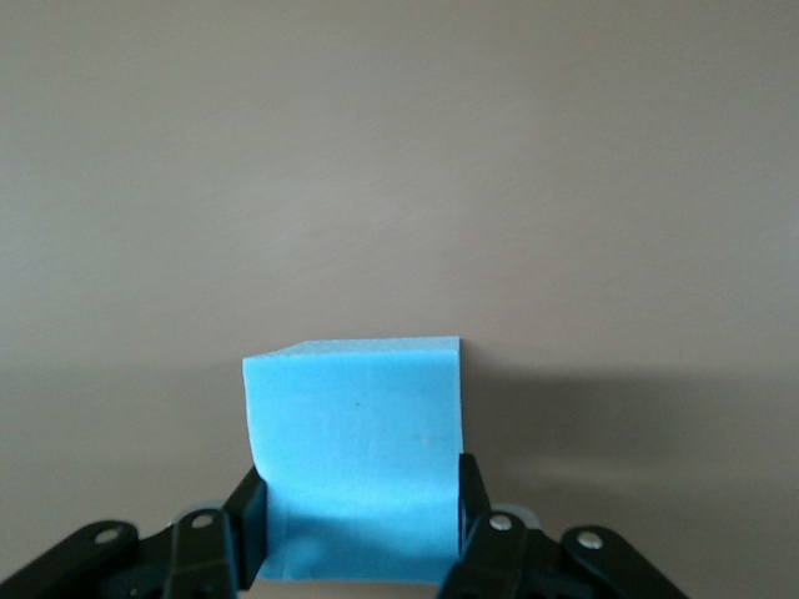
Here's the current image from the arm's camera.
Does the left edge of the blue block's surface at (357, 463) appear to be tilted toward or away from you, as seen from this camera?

away from me

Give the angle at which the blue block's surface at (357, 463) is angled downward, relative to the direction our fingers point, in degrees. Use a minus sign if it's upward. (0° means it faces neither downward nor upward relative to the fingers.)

-5

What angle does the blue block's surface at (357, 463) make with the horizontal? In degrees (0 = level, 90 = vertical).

3 deg

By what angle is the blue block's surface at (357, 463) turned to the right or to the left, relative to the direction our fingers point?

to the left by 4 deg

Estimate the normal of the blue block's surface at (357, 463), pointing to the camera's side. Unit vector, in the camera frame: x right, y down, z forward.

[-0.07, 0.02, -1.00]

